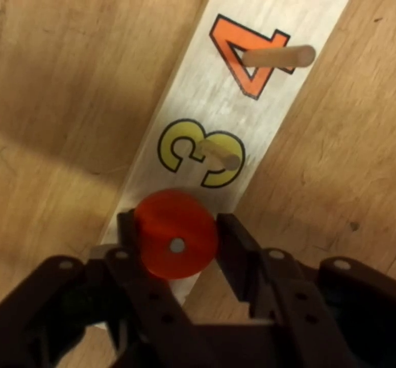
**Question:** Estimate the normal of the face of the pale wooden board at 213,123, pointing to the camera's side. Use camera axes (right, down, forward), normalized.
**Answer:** [0.25, 0.29, -0.93]

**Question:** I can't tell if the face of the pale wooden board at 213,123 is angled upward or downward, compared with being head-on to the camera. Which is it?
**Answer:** downward

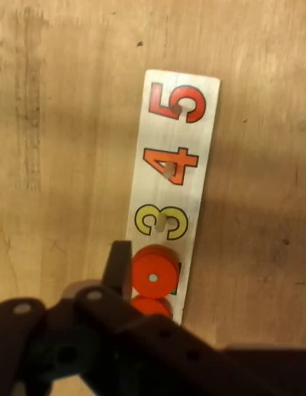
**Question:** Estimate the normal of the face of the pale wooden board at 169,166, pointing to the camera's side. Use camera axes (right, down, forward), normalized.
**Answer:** [-0.13, 0.21, -0.97]

